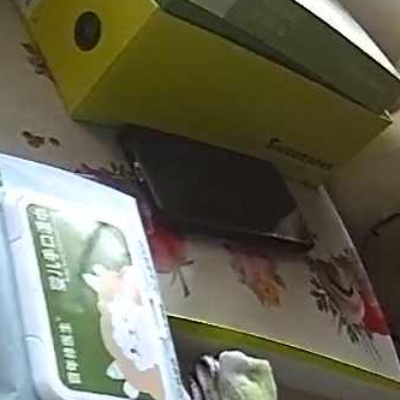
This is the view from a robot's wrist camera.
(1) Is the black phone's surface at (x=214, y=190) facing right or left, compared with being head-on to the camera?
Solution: Right.
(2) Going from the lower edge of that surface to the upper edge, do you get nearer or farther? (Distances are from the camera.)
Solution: Farther.
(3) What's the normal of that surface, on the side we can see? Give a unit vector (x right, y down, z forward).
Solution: x=0.64, y=-0.58, z=-0.51
